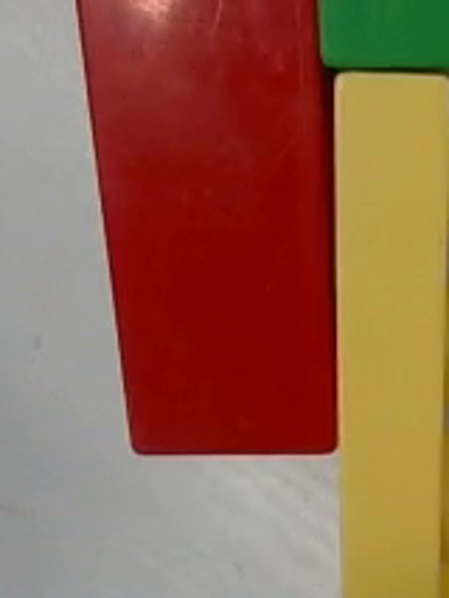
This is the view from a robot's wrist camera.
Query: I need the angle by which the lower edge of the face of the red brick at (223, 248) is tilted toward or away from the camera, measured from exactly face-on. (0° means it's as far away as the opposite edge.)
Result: Away from the camera by 5 degrees
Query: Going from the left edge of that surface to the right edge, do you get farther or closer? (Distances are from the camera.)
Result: Closer
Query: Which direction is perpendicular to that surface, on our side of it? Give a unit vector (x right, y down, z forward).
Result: (-0.17, 0.13, -0.98)
